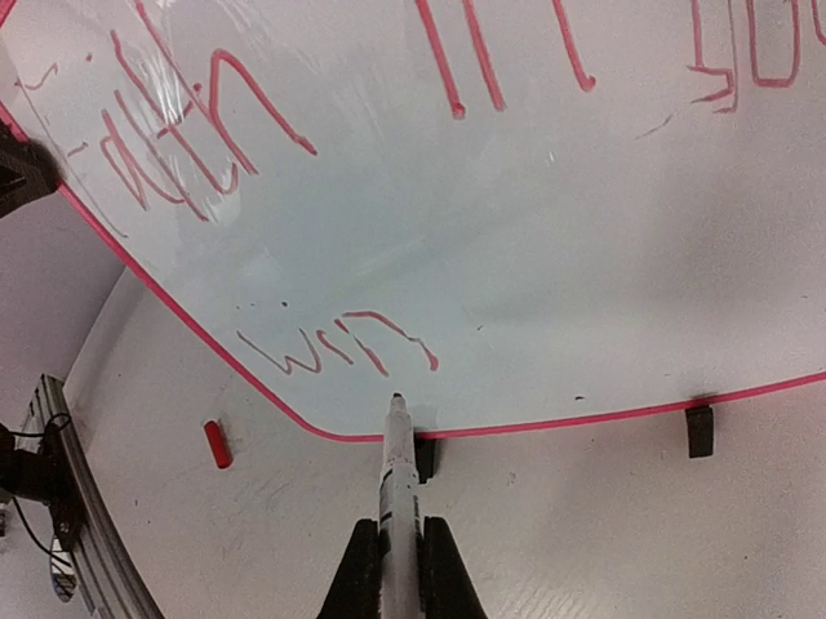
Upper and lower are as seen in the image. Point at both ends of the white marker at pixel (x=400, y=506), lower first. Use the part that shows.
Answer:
(x=401, y=618) and (x=399, y=393)
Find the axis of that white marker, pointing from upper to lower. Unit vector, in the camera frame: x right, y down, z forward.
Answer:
x=0.03, y=0.32, z=-0.95
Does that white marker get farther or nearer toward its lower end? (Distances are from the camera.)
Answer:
Nearer.
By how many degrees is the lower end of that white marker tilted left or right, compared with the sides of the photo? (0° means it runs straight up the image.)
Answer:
0 deg.
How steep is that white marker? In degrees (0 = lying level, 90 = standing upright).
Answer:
38 deg.
